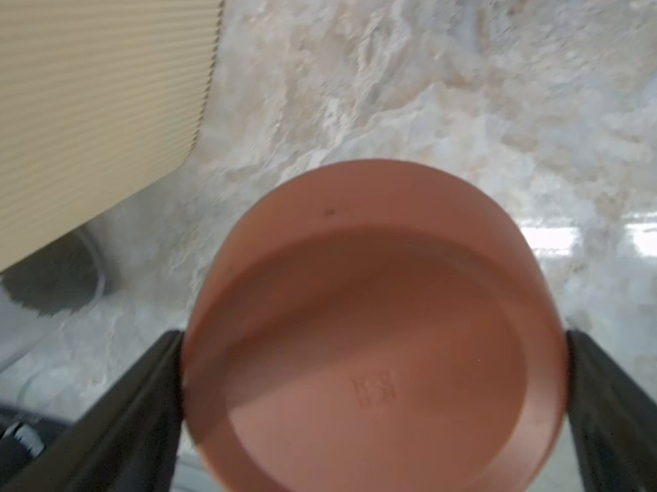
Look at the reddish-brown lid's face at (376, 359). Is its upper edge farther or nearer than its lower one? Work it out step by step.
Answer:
Normal (right, down, forward): x=-0.13, y=0.52, z=-0.85
Result: Nearer
